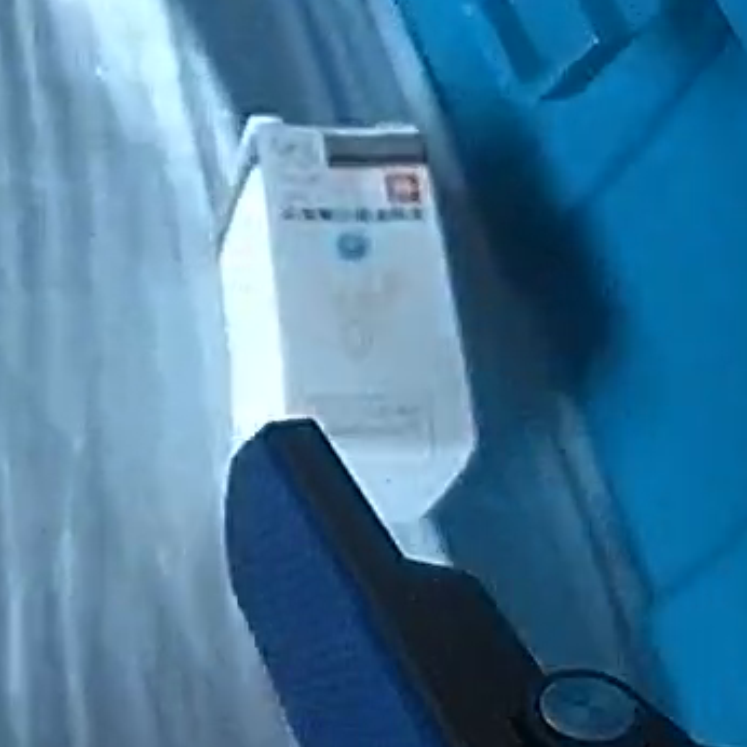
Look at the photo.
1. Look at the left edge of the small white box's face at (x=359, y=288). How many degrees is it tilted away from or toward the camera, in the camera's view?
16 degrees toward the camera
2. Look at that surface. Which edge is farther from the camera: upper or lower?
the upper edge
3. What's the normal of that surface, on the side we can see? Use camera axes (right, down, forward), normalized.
[0.25, -0.45, -0.85]
